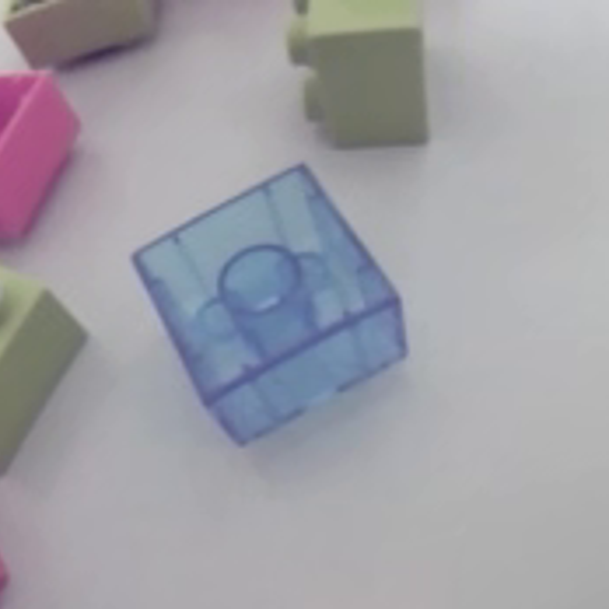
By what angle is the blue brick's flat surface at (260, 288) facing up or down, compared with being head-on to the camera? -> Up by 30°
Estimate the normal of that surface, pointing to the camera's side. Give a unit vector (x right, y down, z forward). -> (-0.18, -0.47, -0.86)
